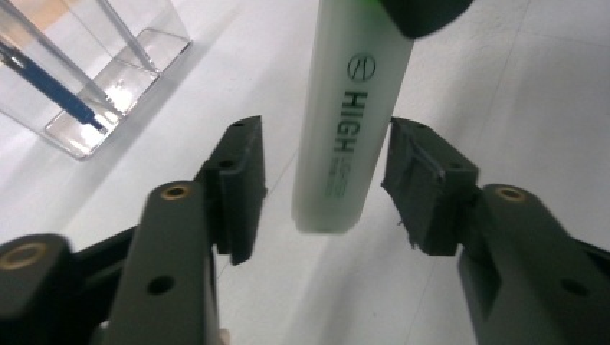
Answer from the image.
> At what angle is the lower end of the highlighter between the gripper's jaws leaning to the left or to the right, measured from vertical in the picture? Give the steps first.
Ends: lower (321, 235); upper (372, 0)
Result: to the left by 12°
